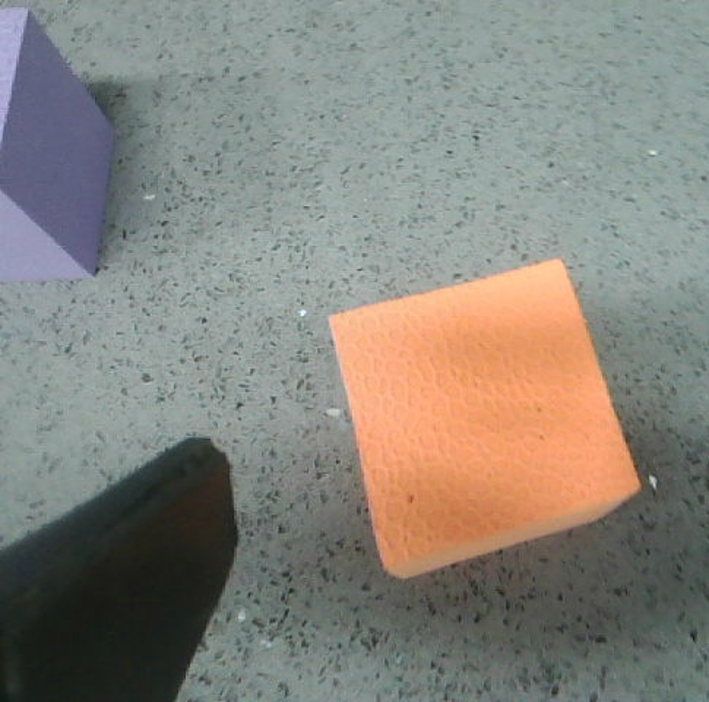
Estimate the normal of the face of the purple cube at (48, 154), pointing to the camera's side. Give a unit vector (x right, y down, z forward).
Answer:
[1.00, -0.04, -0.07]
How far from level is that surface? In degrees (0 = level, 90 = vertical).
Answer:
88 deg
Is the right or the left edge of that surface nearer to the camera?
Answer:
the left edge
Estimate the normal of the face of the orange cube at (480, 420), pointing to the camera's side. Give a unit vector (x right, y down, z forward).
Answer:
[-0.12, -0.32, -0.94]
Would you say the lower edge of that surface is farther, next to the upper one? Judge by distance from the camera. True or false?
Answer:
false
